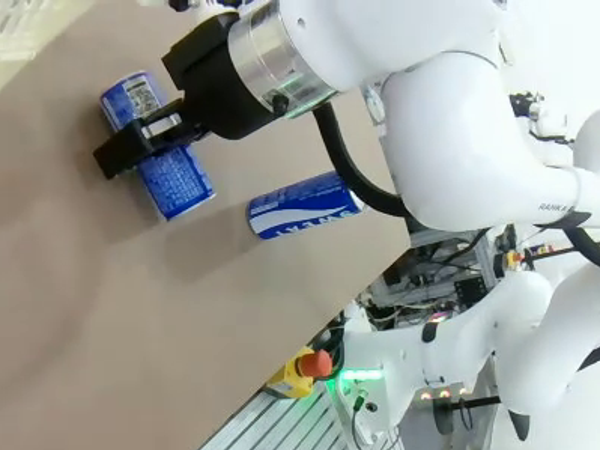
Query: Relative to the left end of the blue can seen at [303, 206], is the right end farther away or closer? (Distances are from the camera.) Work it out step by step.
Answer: Ends: right [359, 190]; left [248, 223]
Axis, left to right (right, down, forward): (0.84, -0.24, -0.49)
Result: Closer
